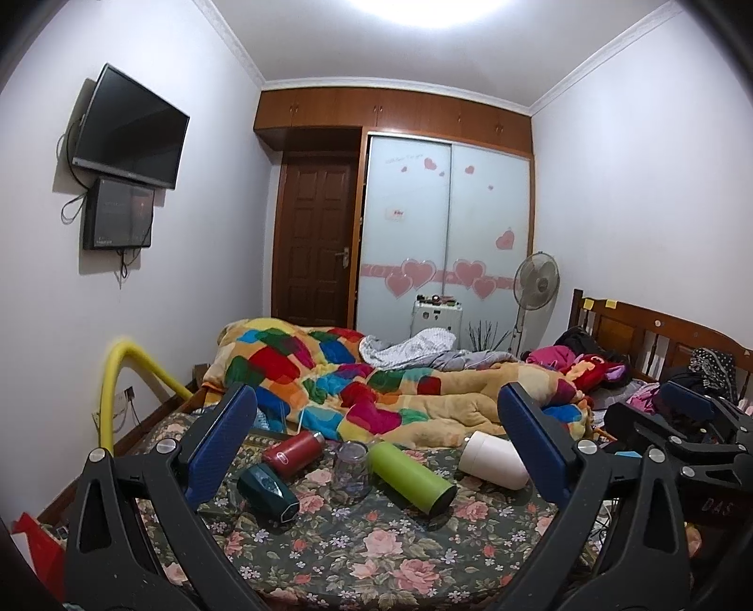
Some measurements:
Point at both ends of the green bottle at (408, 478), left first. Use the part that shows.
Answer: (370, 446) and (448, 506)
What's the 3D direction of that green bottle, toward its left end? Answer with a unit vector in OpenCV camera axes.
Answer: [-0.61, -0.19, 0.77]
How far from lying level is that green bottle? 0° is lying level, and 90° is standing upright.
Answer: 0°.
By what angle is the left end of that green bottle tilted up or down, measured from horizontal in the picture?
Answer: 37° up.
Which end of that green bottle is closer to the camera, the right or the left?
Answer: The right end.
